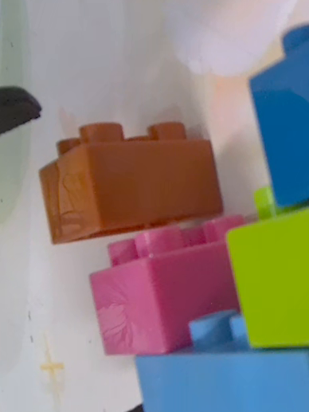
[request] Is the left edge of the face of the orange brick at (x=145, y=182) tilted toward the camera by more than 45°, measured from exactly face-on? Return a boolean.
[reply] false
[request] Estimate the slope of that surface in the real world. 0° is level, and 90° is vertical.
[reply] 85°
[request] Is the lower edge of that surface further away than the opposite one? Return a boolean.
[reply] false
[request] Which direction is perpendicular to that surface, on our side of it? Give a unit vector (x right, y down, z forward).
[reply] x=0.46, y=-0.19, z=-0.87
